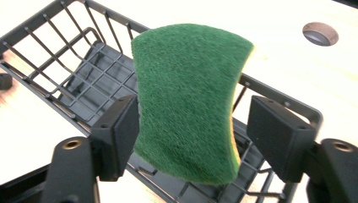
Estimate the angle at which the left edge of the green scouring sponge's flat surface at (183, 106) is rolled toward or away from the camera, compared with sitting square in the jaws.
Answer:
away from the camera by 22°
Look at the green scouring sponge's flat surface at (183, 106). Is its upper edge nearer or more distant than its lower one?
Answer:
nearer
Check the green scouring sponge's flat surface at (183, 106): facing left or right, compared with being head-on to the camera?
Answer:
left
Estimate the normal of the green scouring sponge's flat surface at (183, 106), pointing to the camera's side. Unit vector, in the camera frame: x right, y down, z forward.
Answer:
x=-0.37, y=0.19, z=-0.91
